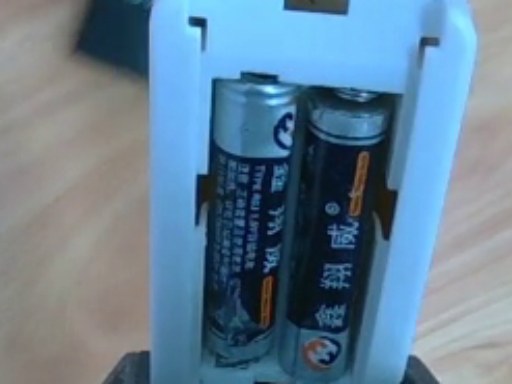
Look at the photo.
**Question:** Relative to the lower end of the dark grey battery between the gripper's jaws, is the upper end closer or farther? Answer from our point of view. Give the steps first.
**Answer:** Ends: upper [258, 77]; lower [236, 365]
Axis, lower to upper (right, down, forward): [0.07, -0.86, -0.50]
Result: closer

